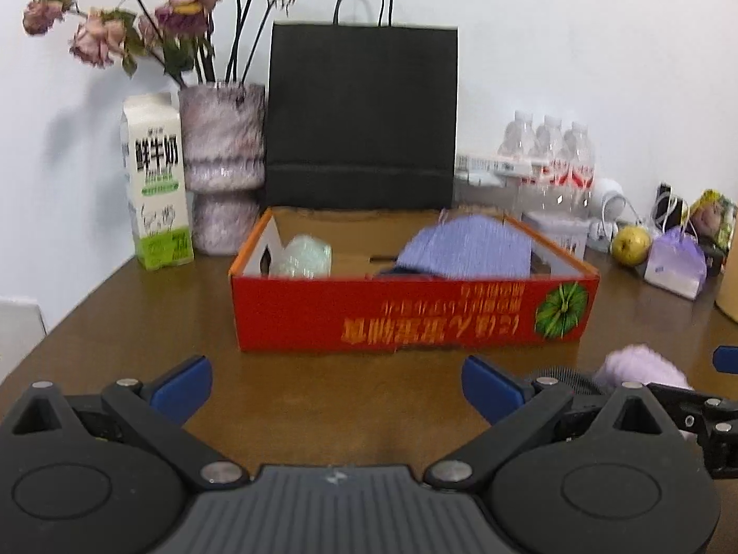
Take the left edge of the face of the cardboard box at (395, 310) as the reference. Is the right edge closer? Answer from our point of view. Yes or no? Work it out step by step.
Normal (right, down, forward): (0.10, 0.43, -0.90)
Result: No.
